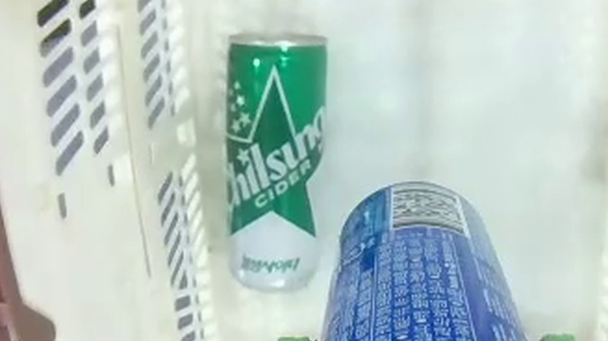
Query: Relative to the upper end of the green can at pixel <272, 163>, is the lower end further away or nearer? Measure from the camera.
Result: further away
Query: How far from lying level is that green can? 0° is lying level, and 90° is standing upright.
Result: 2°
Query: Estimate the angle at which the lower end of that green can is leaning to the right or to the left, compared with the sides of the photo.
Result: 1° left
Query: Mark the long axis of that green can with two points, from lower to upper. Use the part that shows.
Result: <271, 290> and <275, 36>
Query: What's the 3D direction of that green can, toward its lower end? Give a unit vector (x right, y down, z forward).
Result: (-0.03, 0.97, 0.25)
